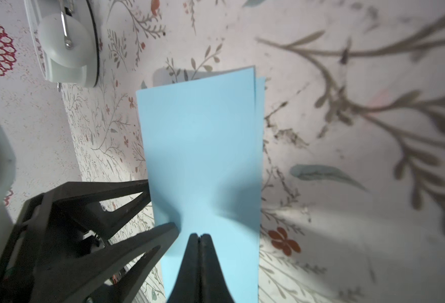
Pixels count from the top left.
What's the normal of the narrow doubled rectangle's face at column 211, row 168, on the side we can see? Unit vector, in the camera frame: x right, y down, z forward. x=-0.43, y=0.25, z=-0.87
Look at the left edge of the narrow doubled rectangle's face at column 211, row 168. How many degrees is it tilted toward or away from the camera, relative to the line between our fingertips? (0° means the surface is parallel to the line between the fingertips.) 32 degrees away from the camera
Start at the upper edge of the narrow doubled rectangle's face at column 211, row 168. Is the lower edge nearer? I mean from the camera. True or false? false
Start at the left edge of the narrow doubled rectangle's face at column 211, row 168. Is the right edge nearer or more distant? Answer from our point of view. nearer
